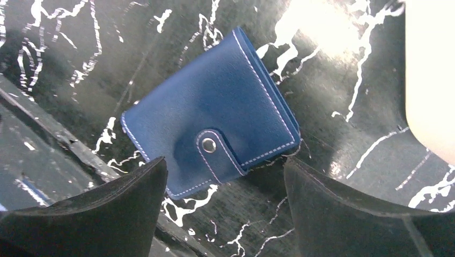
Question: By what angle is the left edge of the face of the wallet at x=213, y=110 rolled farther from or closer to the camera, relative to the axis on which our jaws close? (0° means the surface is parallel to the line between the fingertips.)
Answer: farther from the camera by 15°

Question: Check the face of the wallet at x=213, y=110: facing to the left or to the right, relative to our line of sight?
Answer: to the left

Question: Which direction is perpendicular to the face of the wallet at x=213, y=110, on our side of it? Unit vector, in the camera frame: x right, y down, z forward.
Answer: x=-0.25, y=0.28, z=-0.93

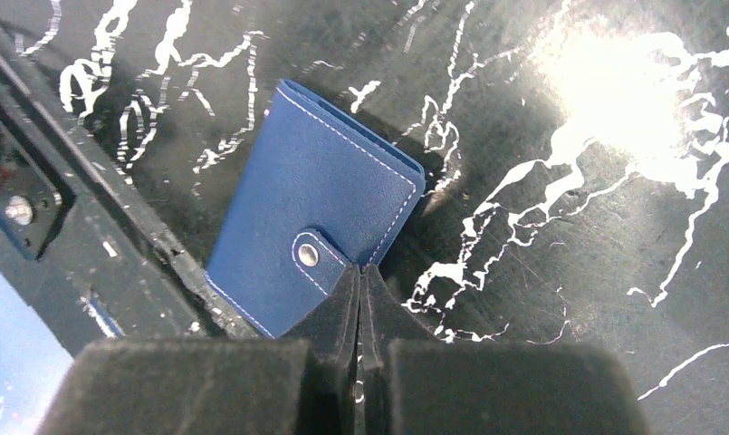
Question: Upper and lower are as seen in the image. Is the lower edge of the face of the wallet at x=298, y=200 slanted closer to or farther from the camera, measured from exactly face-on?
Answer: farther from the camera

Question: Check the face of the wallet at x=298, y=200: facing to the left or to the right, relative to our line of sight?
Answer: to the left

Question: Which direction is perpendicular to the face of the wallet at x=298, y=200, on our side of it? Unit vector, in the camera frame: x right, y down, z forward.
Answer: x=-0.41, y=0.17, z=-0.90

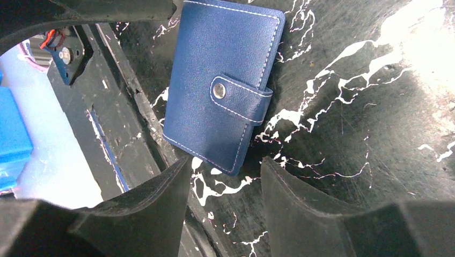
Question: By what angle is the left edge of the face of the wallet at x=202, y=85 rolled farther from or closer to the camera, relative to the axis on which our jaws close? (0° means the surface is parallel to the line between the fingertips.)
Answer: farther from the camera by 34°

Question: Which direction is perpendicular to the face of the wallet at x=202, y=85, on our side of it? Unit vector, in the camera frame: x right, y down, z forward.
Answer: x=-0.55, y=0.15, z=-0.82

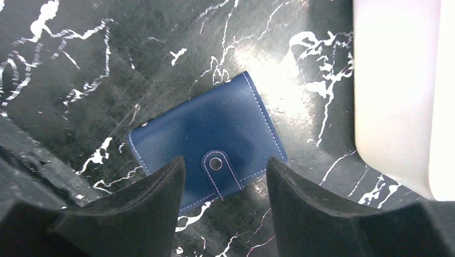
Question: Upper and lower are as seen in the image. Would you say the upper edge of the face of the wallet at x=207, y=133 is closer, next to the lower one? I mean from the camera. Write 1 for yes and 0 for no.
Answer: 1

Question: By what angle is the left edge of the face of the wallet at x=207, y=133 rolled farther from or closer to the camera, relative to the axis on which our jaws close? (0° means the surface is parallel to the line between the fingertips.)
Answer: 0°

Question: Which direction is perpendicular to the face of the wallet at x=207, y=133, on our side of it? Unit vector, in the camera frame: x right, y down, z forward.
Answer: x=0.02, y=0.14, z=-0.99

